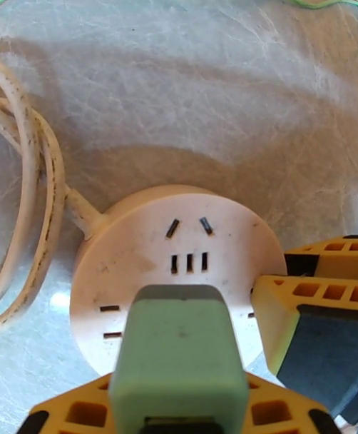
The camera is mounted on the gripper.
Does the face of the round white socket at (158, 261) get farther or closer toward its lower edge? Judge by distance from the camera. Farther
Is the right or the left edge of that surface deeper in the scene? The right edge
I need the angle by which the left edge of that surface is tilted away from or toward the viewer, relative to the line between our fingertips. 15° toward the viewer
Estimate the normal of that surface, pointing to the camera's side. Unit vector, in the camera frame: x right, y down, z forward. (0.27, 0.20, -0.94)
